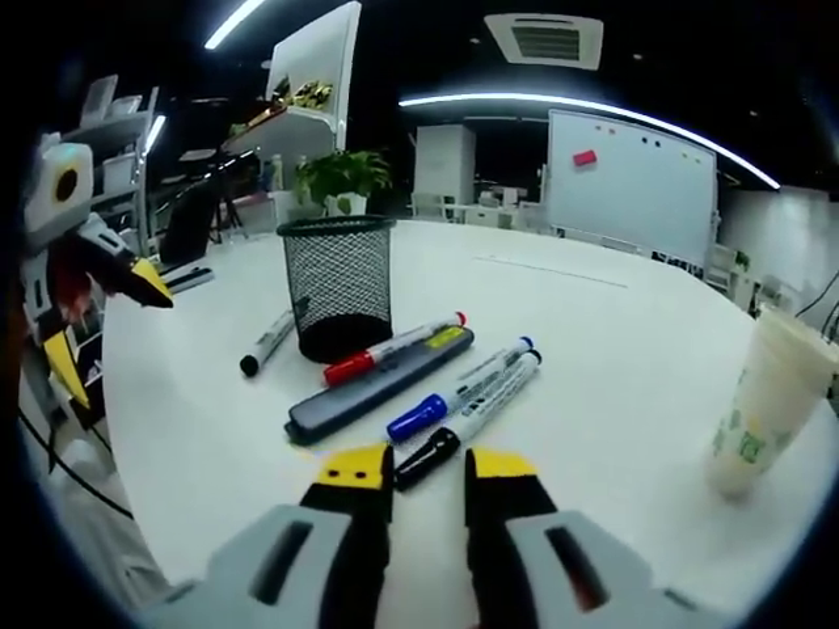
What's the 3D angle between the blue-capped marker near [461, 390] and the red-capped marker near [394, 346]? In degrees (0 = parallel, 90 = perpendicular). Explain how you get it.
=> Ends: left [389, 437]; right [529, 339]
Axis, right to left (right, down, forward): [-0.75, 0.30, -0.59]
Other ends: right [463, 313]; left [324, 378]
Other axis, left to right: [0.73, -0.31, 0.61]
Result: 1°
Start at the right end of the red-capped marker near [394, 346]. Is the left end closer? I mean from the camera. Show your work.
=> Ends: left [324, 378]; right [463, 313]
Axis, right to left (right, down, forward): [-0.73, 0.31, -0.61]
Result: yep
